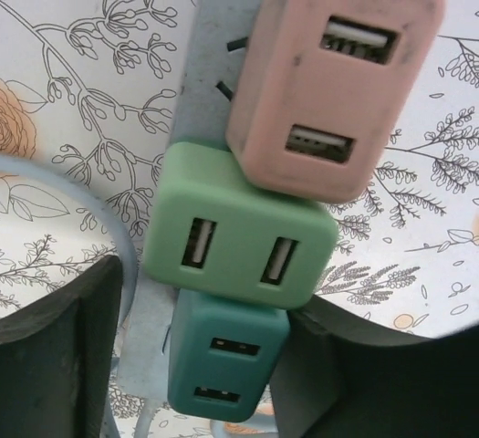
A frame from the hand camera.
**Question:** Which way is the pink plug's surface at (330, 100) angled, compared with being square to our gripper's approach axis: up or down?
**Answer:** Up

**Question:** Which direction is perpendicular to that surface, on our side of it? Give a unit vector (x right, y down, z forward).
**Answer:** (0.07, 0.39, -0.92)

